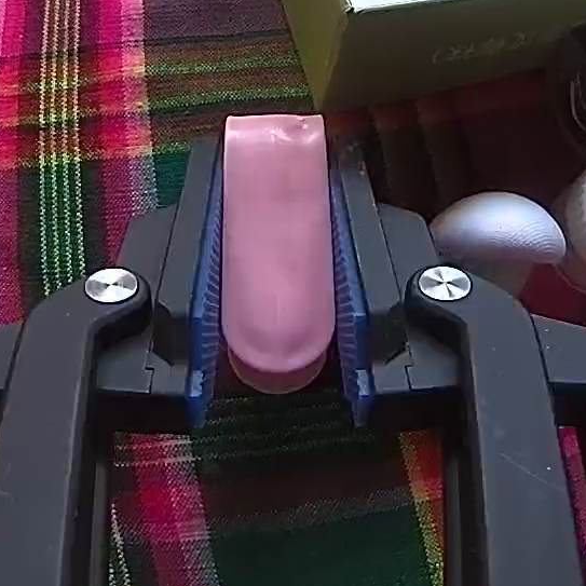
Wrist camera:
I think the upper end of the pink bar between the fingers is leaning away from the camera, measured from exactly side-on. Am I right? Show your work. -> Ends: upper 278,116; lower 275,392
Axis, lower to upper (right, down, forward): [0.00, -0.99, 0.17]
Result: yes
